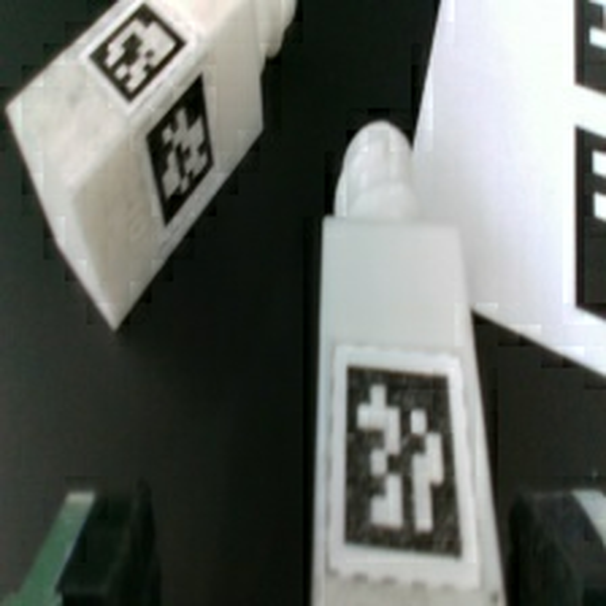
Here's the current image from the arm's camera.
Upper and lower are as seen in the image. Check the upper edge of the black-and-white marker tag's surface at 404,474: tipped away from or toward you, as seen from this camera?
Away.
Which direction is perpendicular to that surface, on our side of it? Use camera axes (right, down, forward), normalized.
(-0.04, -0.64, -0.77)
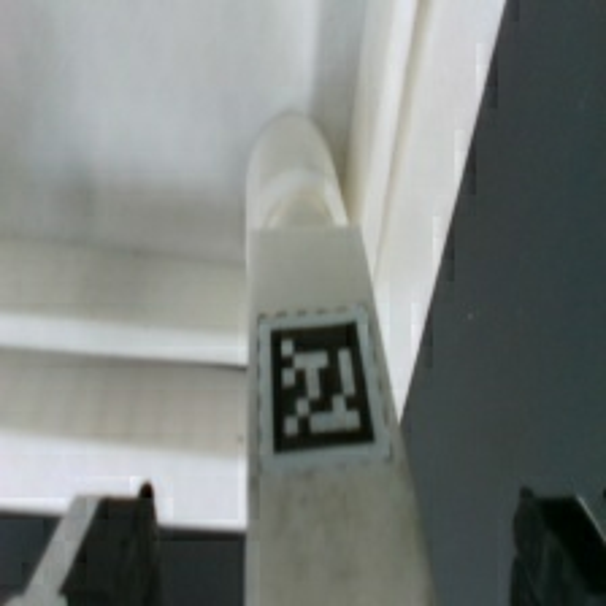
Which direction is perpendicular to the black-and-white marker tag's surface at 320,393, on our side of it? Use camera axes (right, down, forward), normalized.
(0.01, -0.75, -0.66)
